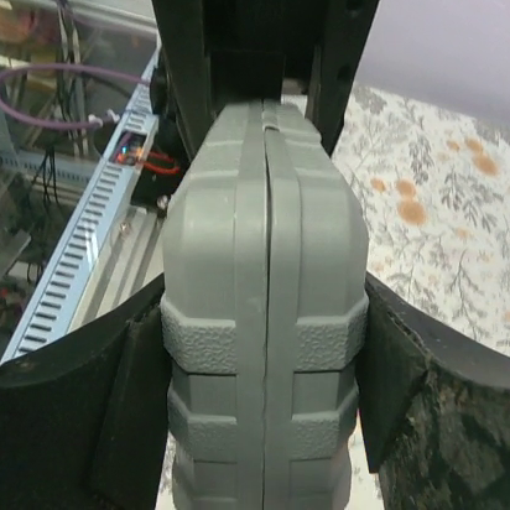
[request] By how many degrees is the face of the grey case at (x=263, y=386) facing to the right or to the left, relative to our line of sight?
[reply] 1° right
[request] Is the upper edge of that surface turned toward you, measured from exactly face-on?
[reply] yep
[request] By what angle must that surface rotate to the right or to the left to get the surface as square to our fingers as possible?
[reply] turn it 3° left
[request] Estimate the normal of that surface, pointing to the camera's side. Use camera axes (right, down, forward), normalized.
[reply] x=0.00, y=0.37, z=-0.93
